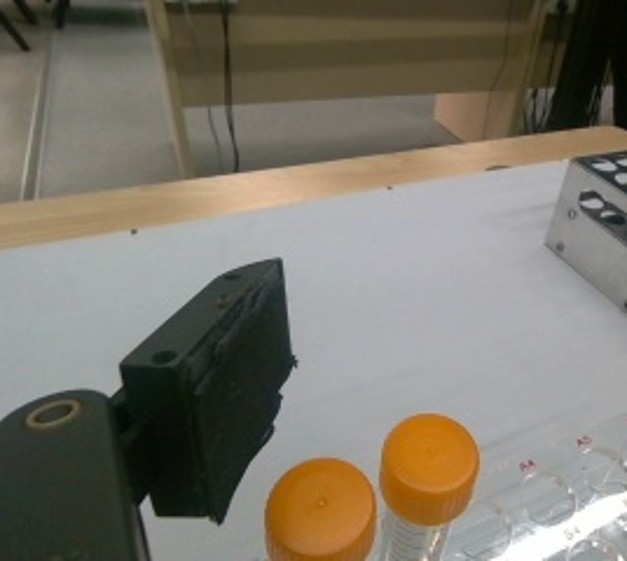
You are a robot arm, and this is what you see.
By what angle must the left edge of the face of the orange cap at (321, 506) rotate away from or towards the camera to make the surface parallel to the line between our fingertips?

Turn it away from the camera by 7 deg.

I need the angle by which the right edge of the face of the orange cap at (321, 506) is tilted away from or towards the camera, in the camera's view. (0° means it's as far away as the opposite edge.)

Towards the camera by 3 deg.

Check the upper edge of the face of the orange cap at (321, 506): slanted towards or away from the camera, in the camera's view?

Away from the camera.

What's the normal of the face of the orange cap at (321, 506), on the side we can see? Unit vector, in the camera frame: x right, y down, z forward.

x=-0.04, y=-0.75, z=-0.66

